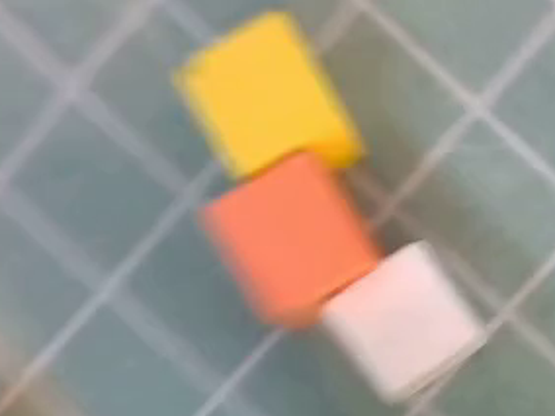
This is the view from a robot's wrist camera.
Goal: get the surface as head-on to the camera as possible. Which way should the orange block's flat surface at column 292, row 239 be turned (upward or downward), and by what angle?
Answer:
Turn it 8° downward.
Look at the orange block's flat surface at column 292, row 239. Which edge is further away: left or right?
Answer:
The left edge.
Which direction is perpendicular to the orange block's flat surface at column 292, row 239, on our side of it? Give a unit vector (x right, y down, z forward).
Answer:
(-0.22, -0.16, -0.96)
